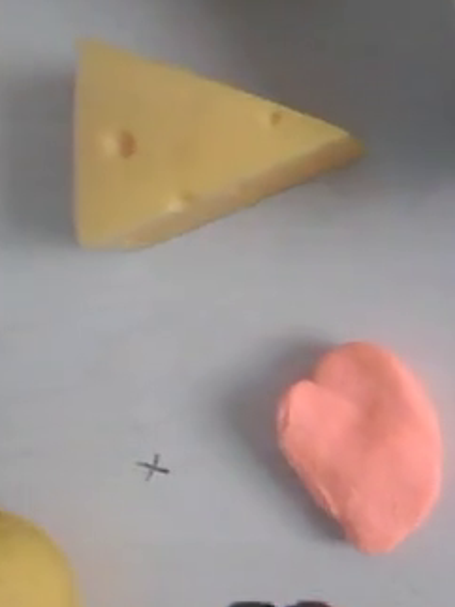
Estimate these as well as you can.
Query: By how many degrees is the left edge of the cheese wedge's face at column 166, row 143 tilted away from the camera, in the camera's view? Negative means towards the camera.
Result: 18
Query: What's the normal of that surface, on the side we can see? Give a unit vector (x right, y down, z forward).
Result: (-0.25, 0.03, -0.97)
